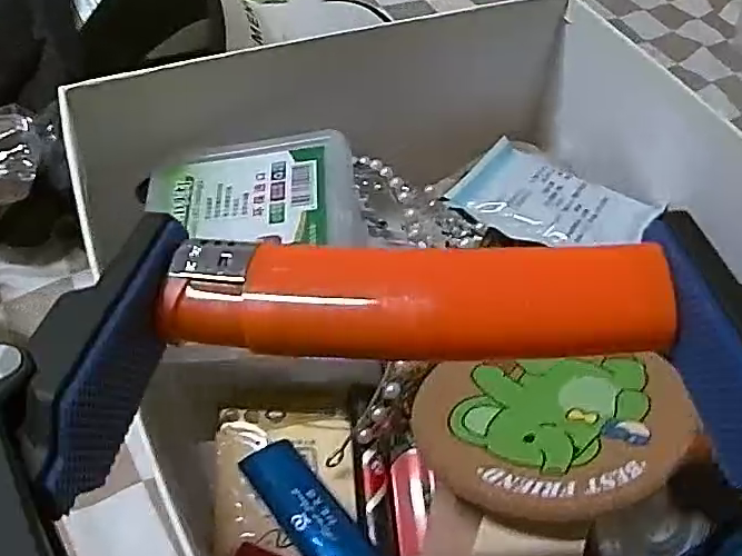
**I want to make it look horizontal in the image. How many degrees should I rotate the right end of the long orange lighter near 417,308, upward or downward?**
0 degrees

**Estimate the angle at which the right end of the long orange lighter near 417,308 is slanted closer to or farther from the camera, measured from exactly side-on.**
0 degrees

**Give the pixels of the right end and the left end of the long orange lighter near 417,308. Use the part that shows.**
678,297 and 157,293

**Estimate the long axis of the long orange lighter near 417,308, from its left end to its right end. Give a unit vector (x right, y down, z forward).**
x=1.00, y=0.02, z=-0.07

